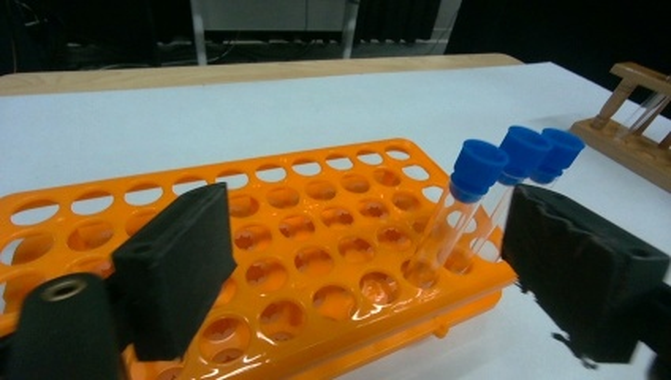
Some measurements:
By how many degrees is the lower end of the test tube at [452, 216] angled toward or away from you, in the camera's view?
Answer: Away by 44 deg.
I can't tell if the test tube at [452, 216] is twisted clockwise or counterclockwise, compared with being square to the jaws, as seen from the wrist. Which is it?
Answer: CW.
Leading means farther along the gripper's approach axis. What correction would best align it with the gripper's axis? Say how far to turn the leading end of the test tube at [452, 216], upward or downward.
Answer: Turn it up by 63 deg.
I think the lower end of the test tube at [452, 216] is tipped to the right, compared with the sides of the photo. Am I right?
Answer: No.
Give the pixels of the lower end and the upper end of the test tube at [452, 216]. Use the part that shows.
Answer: [413, 284] and [491, 145]
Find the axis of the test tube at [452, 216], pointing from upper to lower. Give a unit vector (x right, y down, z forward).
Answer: [-0.13, 0.71, 0.69]
